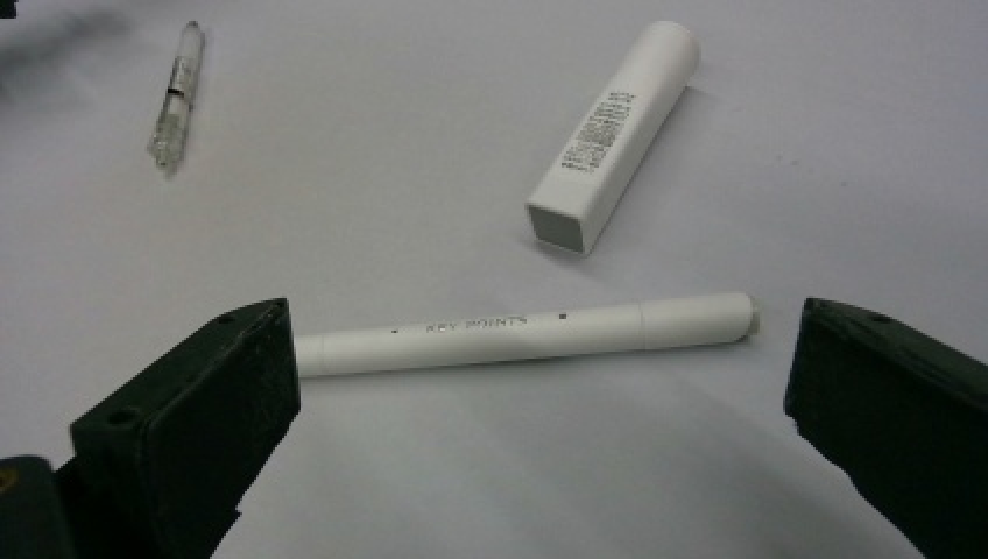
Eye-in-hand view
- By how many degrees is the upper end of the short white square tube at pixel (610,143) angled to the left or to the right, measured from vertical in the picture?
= Right by 33°.
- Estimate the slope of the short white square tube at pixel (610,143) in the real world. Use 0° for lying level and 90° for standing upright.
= 2°.
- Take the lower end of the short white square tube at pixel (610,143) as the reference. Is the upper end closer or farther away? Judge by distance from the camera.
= Farther away.
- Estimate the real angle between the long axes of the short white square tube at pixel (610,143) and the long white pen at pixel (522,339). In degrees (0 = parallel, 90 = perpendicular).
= 58°.
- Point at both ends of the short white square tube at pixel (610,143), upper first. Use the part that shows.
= (686,28) and (545,243)
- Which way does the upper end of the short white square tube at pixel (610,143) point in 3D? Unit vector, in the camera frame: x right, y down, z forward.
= x=0.53, y=-0.78, z=0.34
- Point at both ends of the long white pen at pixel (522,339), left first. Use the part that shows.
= (295,359) and (758,318)
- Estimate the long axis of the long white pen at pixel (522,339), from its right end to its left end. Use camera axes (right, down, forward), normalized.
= x=-0.97, y=0.11, z=0.20
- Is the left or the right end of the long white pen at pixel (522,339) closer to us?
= Right.
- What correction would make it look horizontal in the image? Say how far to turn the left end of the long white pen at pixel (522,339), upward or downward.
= Turn it up by 5°.
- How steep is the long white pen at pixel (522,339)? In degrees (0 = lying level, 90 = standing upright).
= 0°.
